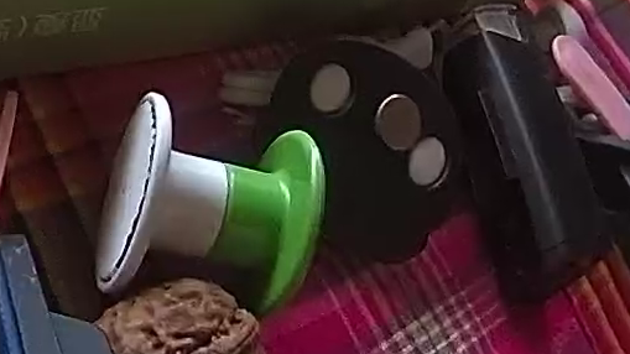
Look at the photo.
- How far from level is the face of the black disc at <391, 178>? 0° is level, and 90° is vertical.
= 29°
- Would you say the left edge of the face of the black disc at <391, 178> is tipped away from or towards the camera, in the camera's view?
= Towards
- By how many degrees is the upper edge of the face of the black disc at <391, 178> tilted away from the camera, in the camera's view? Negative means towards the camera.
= 3
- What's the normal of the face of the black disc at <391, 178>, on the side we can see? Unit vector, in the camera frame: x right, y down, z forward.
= x=0.42, y=-0.05, z=-0.91
